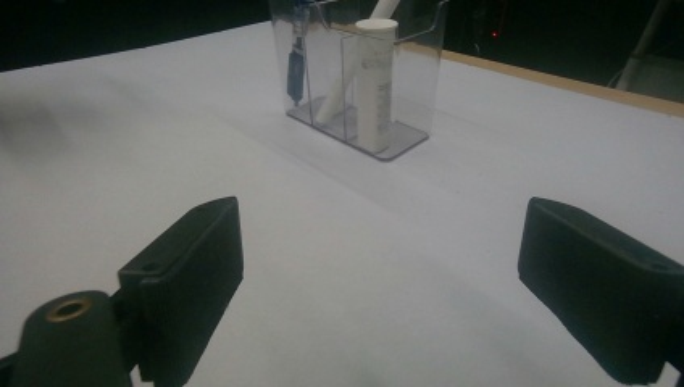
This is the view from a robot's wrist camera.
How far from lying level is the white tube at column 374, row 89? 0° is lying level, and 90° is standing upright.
88°
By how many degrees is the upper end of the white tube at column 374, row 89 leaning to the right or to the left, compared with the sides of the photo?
1° right
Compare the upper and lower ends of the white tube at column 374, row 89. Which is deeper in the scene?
Lower
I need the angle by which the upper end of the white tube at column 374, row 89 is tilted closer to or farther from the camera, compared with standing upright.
2° closer
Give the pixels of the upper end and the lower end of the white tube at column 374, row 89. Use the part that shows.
column 376, row 19 and column 373, row 152
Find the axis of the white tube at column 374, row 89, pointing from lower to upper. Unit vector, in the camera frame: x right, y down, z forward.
(-0.04, -0.77, -0.64)
